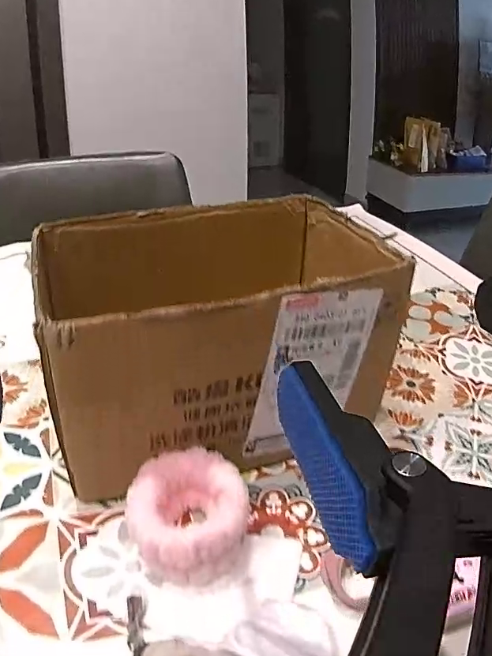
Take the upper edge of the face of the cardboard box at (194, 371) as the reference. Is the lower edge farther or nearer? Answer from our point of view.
Farther.
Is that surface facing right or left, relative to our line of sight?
Right.
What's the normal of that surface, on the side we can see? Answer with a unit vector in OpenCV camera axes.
x=0.38, y=0.53, z=-0.76
